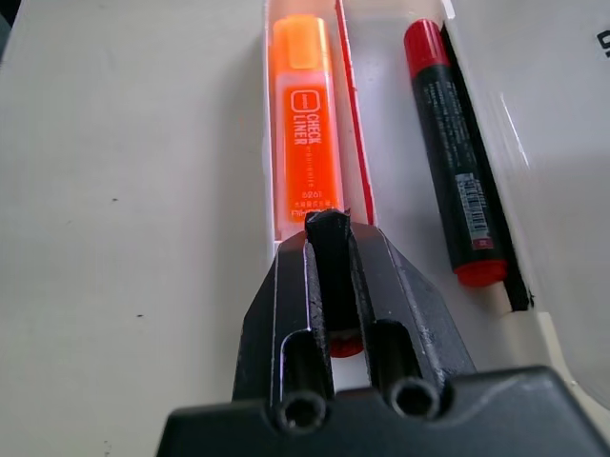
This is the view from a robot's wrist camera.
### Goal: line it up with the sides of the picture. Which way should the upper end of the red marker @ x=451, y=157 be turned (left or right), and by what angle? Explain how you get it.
Ends: upper x=417, y=21; lower x=481, y=286
Result: turn it 14° right

